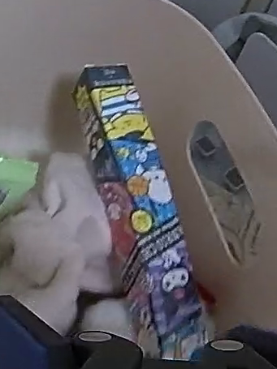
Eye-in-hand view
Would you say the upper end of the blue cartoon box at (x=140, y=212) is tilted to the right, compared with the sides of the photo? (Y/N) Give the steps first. Ends: upper (x=95, y=64); lower (x=174, y=362)
Result: N
